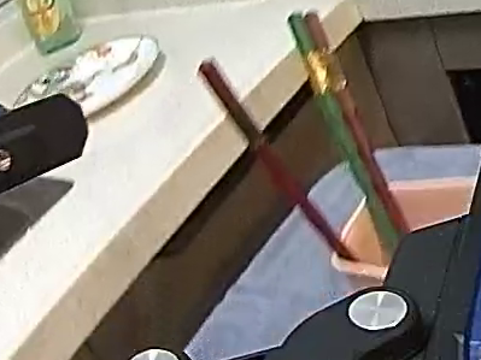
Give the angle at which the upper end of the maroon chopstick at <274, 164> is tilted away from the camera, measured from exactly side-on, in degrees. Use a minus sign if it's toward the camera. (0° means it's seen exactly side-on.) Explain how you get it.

Ends: upper <201, 62>; lower <351, 262>
Axis, lower to upper (right, down, forward): (-0.57, -0.73, -0.38)
Result: -23

